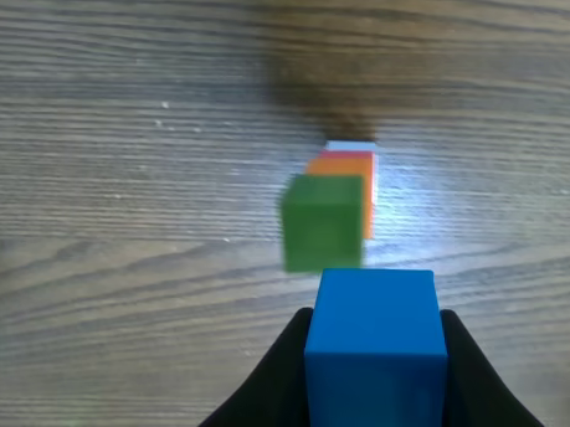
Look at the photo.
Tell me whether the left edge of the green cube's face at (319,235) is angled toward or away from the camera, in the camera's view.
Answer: Away from the camera
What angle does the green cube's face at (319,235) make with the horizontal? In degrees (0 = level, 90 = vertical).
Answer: 3°
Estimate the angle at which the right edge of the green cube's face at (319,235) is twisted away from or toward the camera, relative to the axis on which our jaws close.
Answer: 0°
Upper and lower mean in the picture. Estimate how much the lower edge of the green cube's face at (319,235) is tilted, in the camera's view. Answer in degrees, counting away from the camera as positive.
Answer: 27
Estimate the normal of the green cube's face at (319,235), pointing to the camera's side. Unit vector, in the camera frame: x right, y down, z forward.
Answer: [-0.22, 0.39, -0.89]
